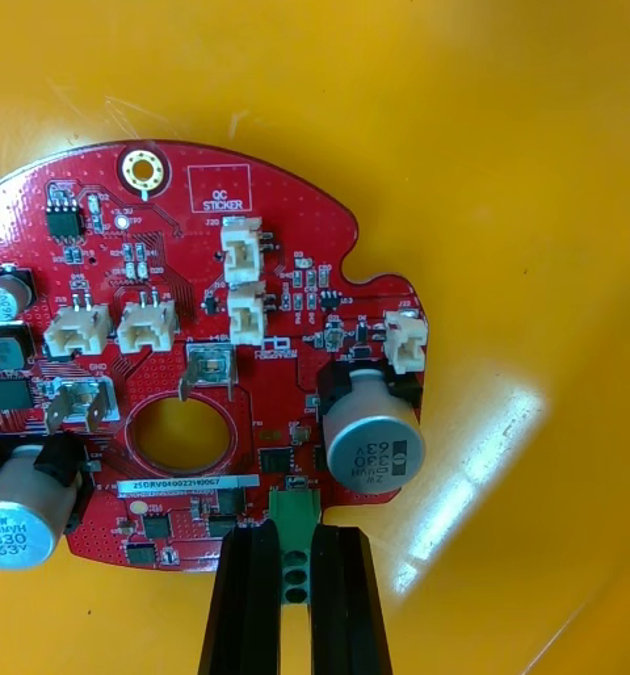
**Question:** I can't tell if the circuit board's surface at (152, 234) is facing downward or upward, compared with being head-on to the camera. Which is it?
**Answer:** Downward.

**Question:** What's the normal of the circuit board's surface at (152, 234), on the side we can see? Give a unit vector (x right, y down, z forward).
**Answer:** x=0.10, y=0.44, z=-0.89

